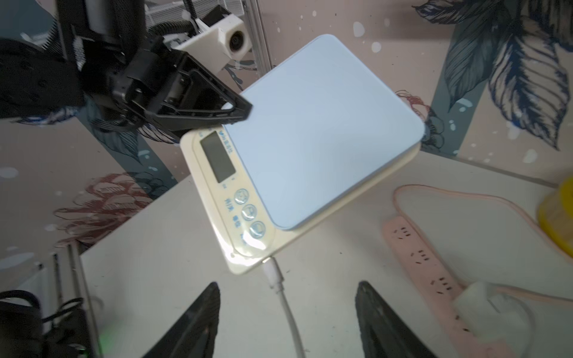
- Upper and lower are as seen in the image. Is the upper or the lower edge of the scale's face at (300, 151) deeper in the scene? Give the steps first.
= Normal (right, down, forward): (-0.28, -0.27, -0.92)
Result: Upper
